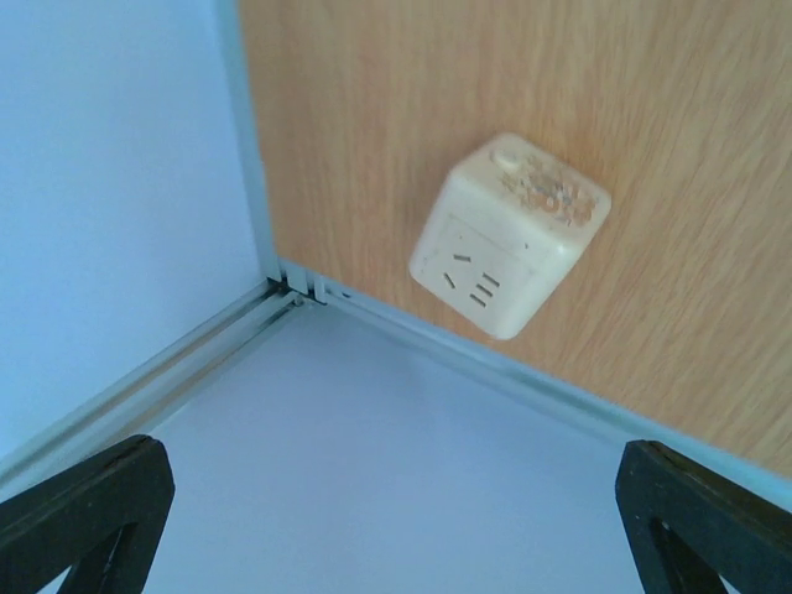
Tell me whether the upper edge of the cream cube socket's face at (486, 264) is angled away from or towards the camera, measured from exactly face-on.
Towards
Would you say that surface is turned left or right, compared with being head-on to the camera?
Left
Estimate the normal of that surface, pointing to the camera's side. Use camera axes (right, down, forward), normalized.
[-0.54, 0.51, -0.67]
